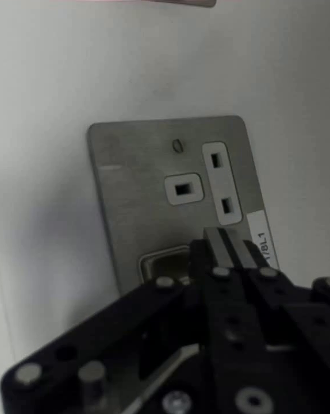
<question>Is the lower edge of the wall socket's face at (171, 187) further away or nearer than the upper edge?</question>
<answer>Nearer</answer>
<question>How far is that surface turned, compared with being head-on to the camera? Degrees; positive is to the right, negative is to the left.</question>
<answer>32</answer>
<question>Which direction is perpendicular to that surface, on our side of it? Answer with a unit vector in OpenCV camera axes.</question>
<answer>x=0.50, y=-0.17, z=-0.85</answer>
